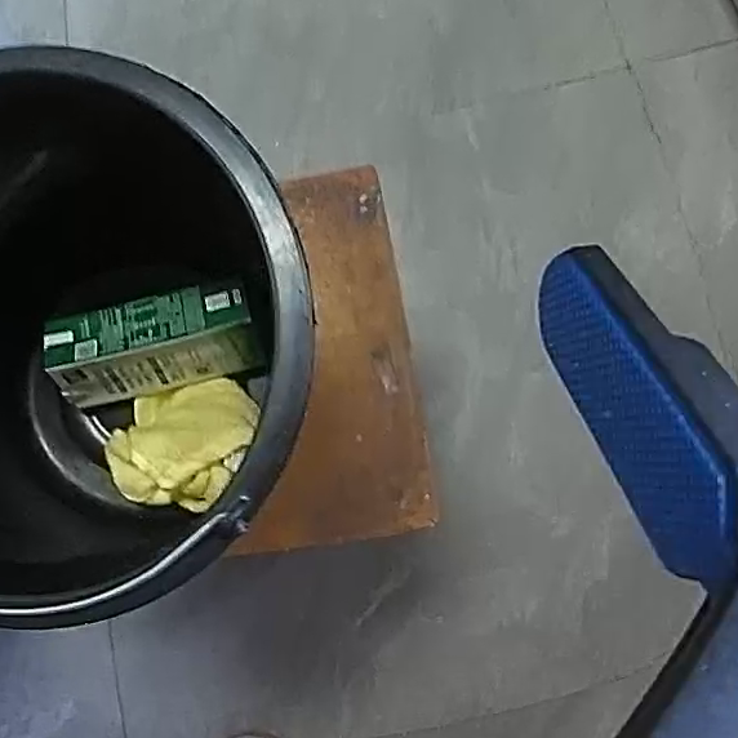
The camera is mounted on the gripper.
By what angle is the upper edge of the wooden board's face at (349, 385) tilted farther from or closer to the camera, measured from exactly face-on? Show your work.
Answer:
Normal (right, down, forward): x=-0.01, y=-0.10, z=-0.99
Result: 5 degrees farther
